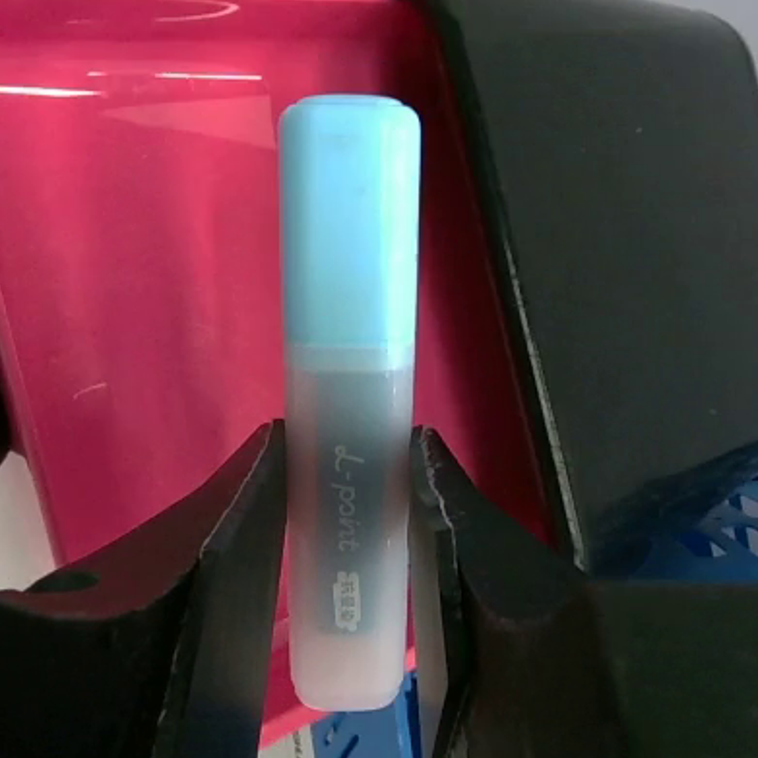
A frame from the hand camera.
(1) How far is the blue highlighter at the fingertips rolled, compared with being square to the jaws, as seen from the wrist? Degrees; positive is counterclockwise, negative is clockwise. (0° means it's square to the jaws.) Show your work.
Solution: Ends: upper (x=349, y=95); lower (x=346, y=710)
Axis, lower to upper (right, down, forward): [0.01, -0.97, -0.26]
Fingers: [0.01, -0.79, 0.61]
Result: -1
